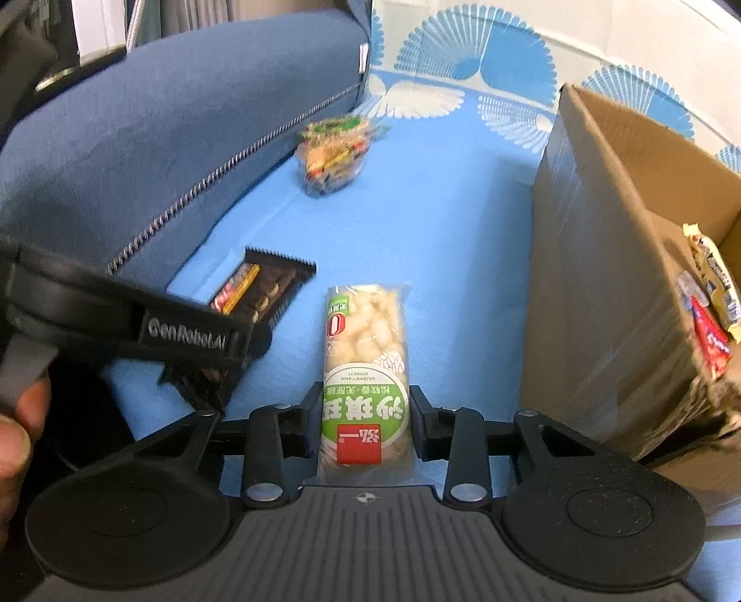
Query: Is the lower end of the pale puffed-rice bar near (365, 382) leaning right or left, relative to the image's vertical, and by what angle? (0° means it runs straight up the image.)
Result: right by 3°
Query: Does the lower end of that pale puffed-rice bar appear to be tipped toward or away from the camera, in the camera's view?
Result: toward
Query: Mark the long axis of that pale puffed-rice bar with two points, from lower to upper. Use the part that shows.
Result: (370, 479) and (361, 284)
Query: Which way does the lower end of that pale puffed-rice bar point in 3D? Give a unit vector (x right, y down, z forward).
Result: (0.05, 0.78, -0.62)
